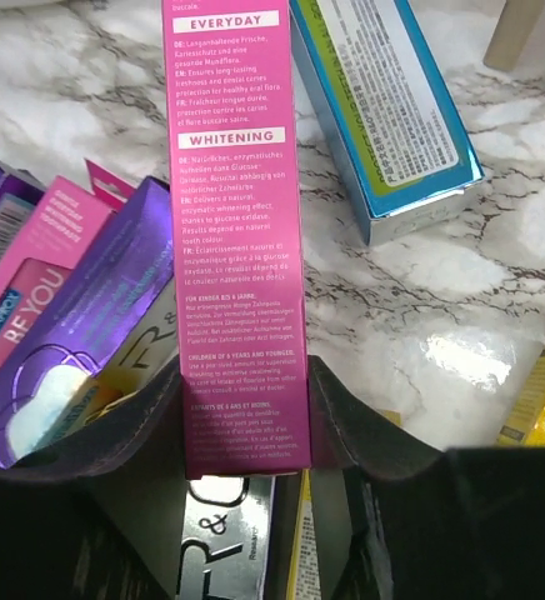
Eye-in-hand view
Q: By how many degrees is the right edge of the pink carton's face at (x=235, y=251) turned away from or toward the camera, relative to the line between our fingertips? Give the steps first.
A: Normal (right, down, forward): (-0.03, -0.02, -1.00)
Line between the fingertips: (1.00, -0.01, 0.00)
Result: 2° toward
